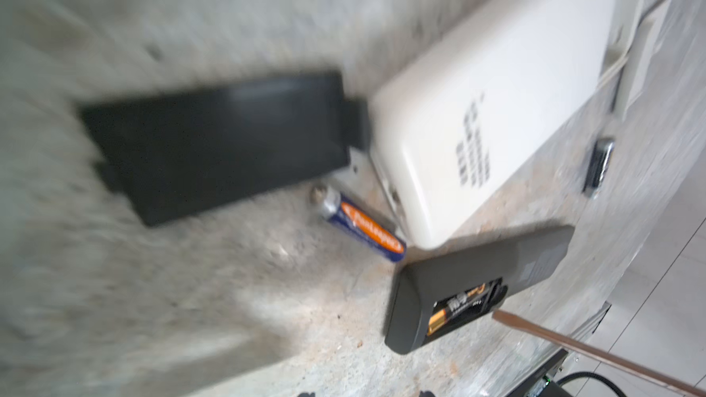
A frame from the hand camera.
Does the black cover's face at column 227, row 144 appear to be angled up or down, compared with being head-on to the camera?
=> Down.
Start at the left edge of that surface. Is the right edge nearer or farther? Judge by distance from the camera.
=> Farther.
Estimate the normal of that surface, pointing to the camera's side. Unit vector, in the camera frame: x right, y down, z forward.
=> (0.50, 0.31, -0.81)
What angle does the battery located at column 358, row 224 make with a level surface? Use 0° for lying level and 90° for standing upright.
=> 1 degree.
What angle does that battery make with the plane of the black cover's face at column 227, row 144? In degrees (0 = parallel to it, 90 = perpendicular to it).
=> 1 degree.
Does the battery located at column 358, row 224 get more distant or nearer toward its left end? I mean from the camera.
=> Nearer.
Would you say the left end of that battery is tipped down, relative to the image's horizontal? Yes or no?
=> No.
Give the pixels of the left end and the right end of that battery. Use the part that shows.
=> column 311, row 189 and column 403, row 257
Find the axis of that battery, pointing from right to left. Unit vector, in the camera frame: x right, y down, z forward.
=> (-0.65, -0.49, -0.58)
